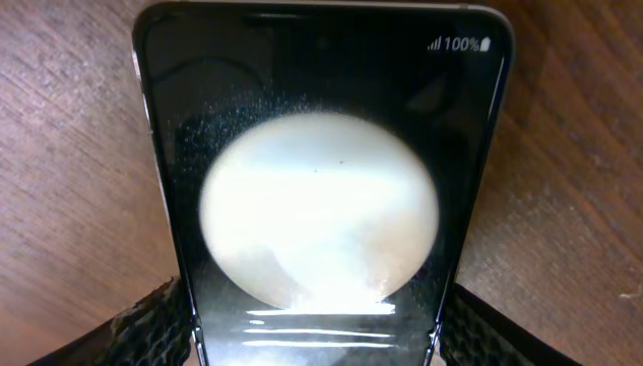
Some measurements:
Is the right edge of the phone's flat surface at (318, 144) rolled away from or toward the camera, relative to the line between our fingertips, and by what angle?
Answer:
0 deg.
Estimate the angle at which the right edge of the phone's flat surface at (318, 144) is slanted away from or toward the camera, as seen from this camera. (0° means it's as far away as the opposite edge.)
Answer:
1 deg toward.
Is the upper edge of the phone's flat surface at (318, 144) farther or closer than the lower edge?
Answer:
Closer.
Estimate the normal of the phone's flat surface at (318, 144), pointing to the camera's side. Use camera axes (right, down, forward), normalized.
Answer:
x=-0.01, y=0.38, z=-0.93
